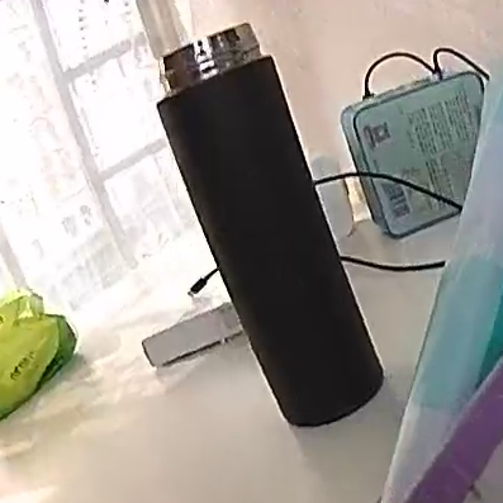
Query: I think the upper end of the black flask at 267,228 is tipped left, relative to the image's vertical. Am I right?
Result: Yes.
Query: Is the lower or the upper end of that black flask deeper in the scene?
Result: Lower.
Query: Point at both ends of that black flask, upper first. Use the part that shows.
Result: 205,36 and 340,418
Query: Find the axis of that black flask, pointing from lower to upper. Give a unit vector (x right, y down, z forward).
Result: (-0.37, -0.91, -0.18)
